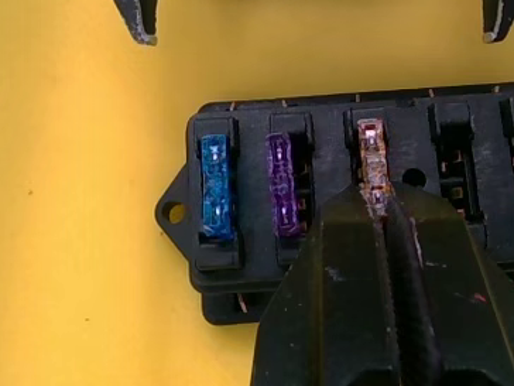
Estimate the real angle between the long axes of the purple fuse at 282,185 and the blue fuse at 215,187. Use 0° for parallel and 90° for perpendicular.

3 degrees

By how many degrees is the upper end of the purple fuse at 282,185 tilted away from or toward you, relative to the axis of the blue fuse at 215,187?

3 degrees toward

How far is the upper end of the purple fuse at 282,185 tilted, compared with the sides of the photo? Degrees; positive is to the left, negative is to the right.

6

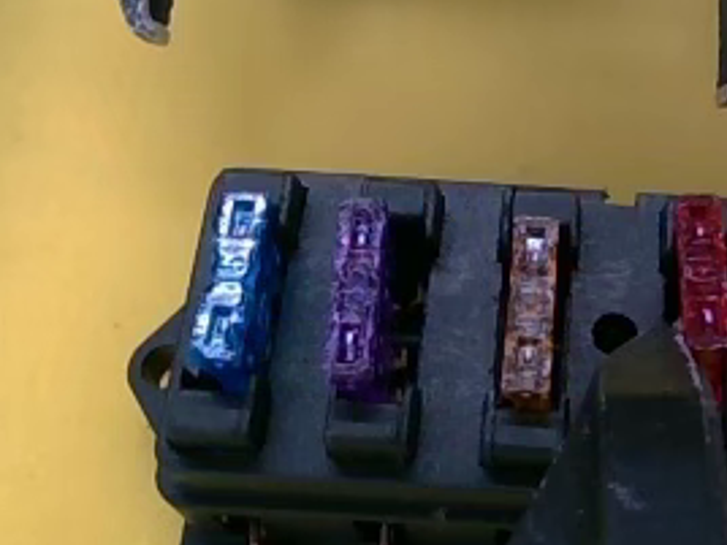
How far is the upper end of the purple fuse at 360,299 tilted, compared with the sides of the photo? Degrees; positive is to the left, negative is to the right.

-1

